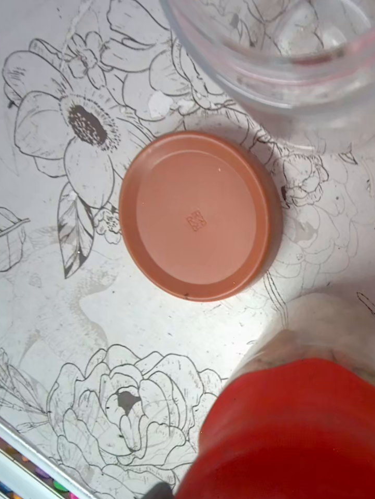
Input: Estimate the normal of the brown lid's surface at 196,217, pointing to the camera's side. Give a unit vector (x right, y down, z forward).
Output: [-0.42, 0.12, -0.90]
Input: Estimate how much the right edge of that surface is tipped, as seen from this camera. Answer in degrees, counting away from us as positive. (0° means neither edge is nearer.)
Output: -23
